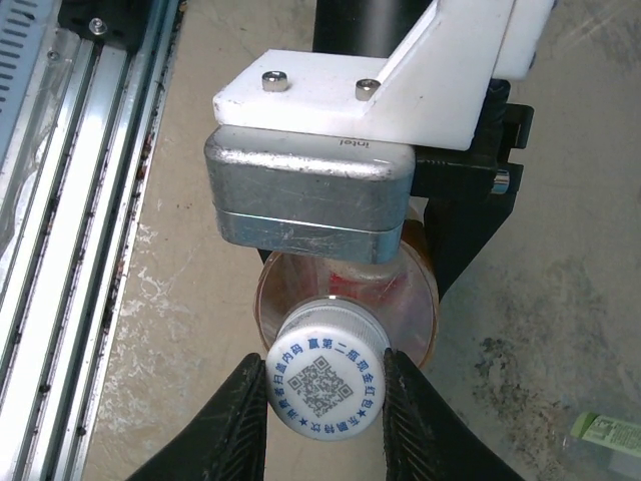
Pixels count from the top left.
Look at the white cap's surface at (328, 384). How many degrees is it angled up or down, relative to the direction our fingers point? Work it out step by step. Normal (right, down, forward): (-0.12, 0.22, -0.97)
Fingers: (0.01, -0.47, 0.88)
Result: Up by 15 degrees
